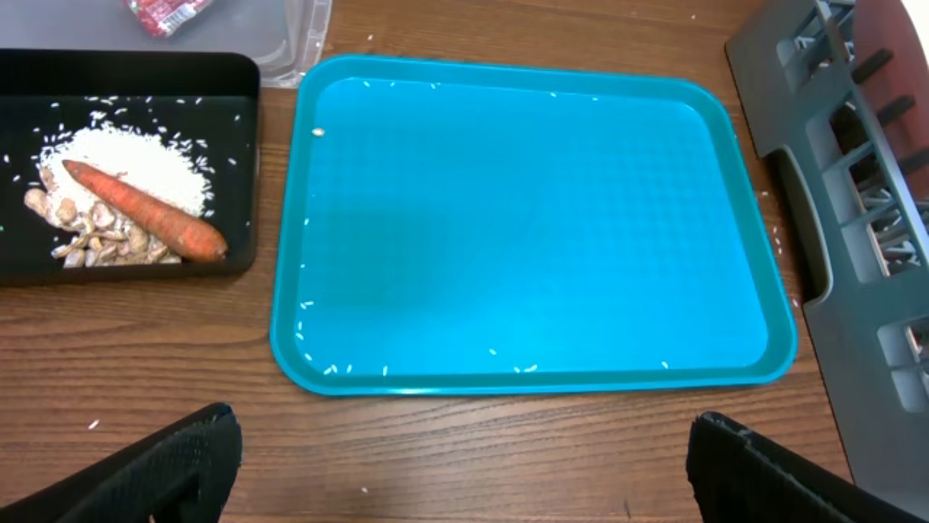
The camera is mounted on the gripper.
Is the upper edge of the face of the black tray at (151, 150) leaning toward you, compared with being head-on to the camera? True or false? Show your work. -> Normal (right, down, forward): x=0.13, y=-0.39, z=-0.91
Result: False.
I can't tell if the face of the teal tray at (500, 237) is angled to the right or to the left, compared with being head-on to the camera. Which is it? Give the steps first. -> Normal (right, down, forward): x=0.14, y=-0.38, z=-0.91
Result: Right.
